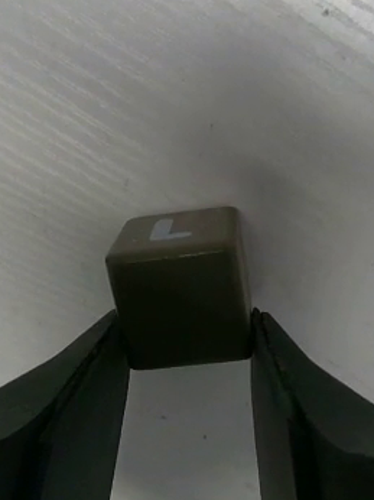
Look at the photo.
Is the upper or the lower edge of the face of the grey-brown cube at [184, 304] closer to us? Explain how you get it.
Normal (right, down, forward): x=-0.08, y=0.38, z=-0.92
Result: upper
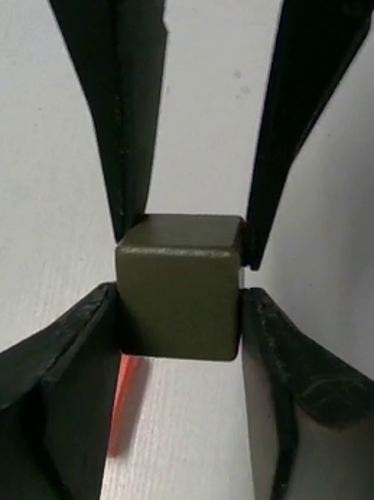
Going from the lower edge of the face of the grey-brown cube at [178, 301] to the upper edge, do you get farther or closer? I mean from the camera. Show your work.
Normal (right, down, forward): x=-0.16, y=0.33, z=-0.93
Result: closer
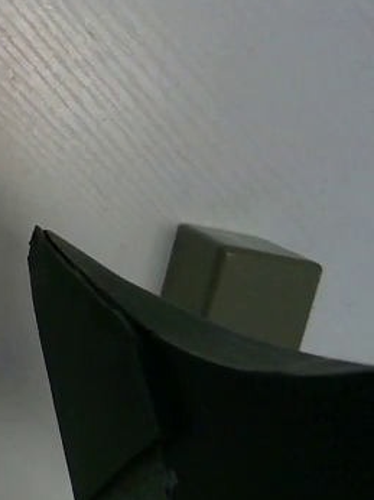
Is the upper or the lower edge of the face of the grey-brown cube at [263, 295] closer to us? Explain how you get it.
Normal (right, down, forward): x=0.39, y=0.23, z=-0.89
Result: upper
